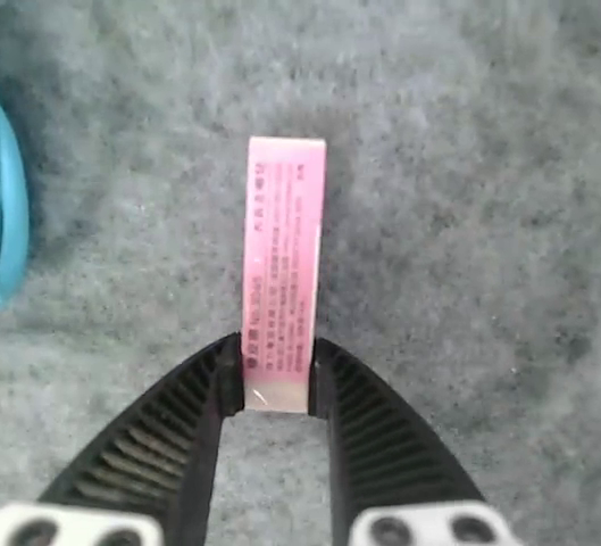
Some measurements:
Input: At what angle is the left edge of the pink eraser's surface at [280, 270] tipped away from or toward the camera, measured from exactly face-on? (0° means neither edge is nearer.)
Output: Away from the camera by 7 deg
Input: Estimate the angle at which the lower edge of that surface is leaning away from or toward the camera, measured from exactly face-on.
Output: Away from the camera by 15 deg
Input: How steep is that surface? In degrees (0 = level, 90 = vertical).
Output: 6 deg
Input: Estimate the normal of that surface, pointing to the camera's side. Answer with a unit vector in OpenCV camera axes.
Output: x=-0.09, y=0.26, z=-0.96
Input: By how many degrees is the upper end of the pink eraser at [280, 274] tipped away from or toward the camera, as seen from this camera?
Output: Toward the camera by 17 deg
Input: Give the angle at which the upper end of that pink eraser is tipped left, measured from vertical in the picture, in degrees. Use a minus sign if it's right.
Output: -2
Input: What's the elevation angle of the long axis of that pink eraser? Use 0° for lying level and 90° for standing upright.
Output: 6 deg
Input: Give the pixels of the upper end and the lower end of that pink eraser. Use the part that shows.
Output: [286, 137] and [274, 412]
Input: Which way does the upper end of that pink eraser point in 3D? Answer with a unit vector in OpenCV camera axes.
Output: x=0.05, y=-0.96, z=-0.27
